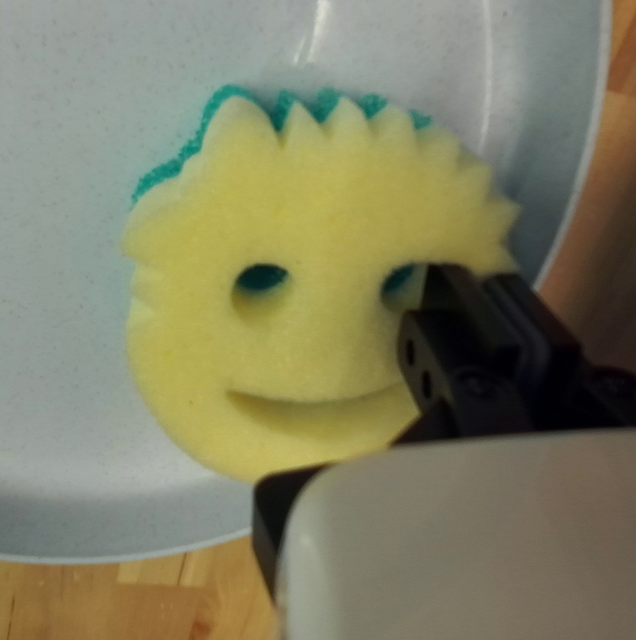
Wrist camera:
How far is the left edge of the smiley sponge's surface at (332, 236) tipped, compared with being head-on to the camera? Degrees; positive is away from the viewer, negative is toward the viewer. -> -14
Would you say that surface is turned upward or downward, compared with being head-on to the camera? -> downward
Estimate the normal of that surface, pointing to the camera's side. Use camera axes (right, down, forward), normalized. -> [0.22, 0.42, -0.88]
